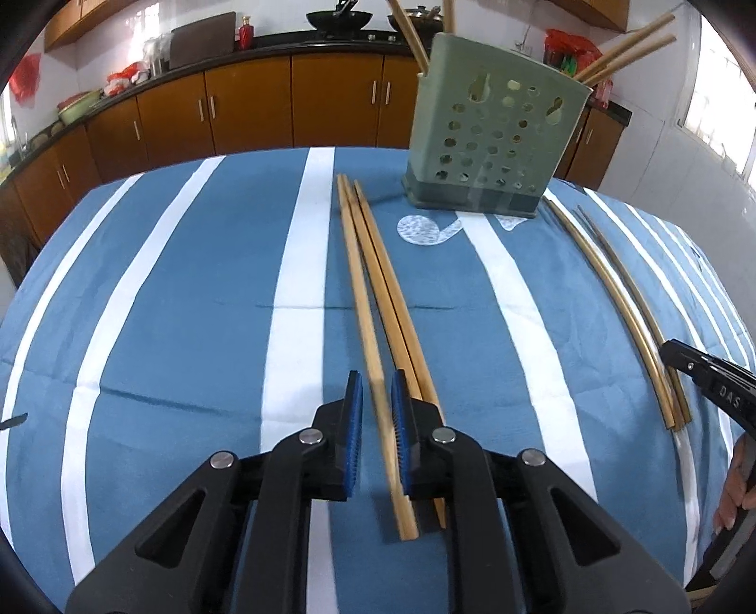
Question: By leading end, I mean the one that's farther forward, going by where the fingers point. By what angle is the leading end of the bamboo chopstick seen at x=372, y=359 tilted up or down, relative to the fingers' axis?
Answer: Up by 38 degrees.

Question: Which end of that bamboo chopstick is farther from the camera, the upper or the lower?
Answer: Upper.

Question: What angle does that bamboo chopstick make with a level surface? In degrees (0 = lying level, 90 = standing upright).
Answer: 1 degree.

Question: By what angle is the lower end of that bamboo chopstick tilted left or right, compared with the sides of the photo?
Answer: Right by 10 degrees.

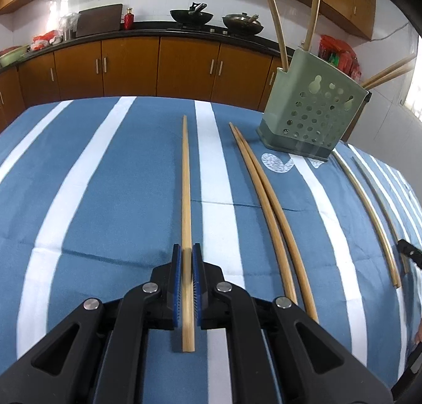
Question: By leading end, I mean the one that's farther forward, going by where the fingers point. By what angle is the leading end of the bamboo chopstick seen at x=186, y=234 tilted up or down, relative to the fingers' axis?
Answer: Up by 35 degrees.

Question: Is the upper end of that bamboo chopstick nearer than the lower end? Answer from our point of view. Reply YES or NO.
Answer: NO

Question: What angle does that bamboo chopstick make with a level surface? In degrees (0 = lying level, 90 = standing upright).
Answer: 1 degree.

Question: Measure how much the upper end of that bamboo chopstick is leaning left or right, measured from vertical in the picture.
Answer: Left by 1 degree.

